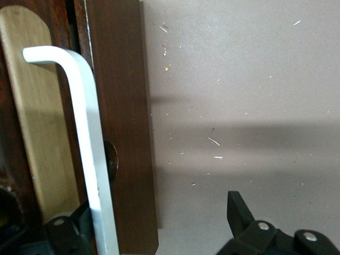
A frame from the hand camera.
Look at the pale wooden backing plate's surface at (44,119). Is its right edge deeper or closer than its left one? Deeper
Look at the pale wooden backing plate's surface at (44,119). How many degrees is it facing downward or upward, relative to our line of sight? Up by 3 degrees
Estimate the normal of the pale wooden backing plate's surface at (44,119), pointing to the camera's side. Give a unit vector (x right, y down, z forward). x=0.96, y=-0.02, z=-0.28
